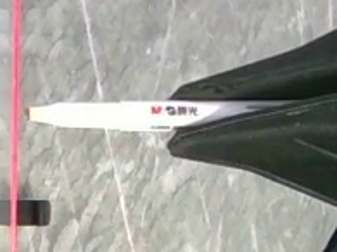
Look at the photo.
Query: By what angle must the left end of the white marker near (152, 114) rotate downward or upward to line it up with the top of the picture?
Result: Turn it 2 deg up.
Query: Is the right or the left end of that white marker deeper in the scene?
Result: Right.
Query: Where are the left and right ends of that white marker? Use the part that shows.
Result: (28, 118) and (284, 110)
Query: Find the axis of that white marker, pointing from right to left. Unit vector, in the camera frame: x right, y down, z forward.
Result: (-0.98, 0.02, -0.18)
